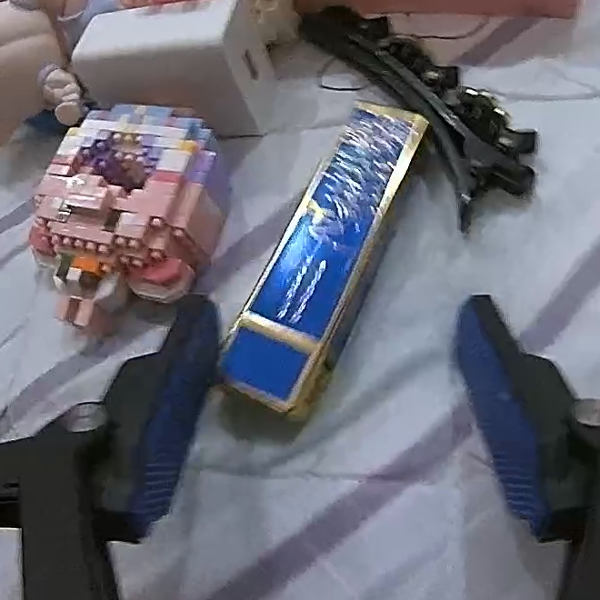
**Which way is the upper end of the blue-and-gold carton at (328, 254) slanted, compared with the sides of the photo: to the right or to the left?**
To the right.

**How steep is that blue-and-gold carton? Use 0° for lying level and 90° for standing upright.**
1°.

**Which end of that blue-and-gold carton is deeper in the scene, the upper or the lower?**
The upper end.

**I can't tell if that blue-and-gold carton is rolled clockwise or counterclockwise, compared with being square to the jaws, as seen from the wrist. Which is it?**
Clockwise.

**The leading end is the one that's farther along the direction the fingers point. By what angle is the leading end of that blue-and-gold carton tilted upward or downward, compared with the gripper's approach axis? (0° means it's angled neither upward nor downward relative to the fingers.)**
Upward by 43°.

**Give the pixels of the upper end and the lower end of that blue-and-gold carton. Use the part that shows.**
(393, 103) and (263, 404)

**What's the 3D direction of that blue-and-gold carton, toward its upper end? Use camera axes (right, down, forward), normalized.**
x=0.39, y=-0.88, z=0.28

